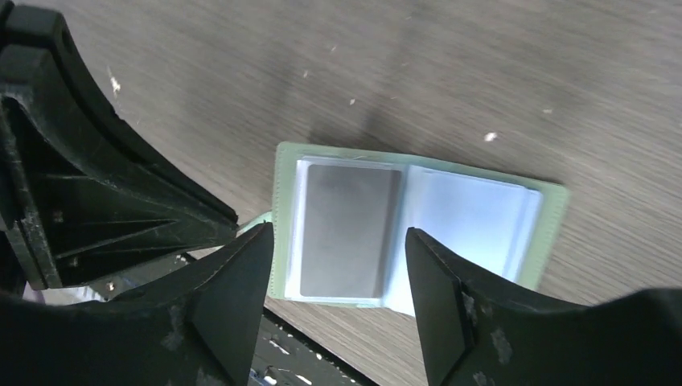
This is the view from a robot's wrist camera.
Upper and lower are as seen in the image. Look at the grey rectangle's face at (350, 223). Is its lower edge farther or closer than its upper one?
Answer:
farther
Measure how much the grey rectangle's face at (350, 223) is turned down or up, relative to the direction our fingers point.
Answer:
30 degrees up
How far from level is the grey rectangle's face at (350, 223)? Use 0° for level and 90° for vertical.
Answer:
24 degrees
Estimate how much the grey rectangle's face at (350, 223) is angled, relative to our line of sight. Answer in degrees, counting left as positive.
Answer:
-5
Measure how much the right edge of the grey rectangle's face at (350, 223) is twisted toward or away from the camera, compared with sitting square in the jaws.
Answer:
3 degrees away
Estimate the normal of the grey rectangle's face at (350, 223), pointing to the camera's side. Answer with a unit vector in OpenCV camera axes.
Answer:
(0.05, 0.34, -0.94)
